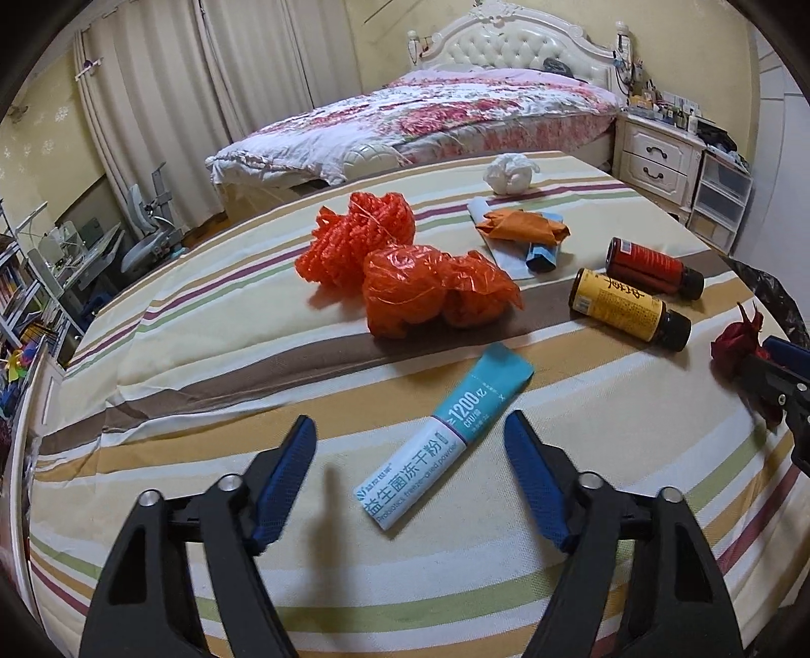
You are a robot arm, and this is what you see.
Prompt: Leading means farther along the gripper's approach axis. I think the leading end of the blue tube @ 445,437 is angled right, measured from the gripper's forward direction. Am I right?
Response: yep

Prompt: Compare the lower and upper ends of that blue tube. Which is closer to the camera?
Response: the lower end

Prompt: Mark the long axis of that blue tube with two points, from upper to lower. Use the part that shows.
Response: 518,354 and 367,514

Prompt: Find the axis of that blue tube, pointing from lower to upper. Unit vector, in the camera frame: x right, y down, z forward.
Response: [0.70, -0.57, 0.44]

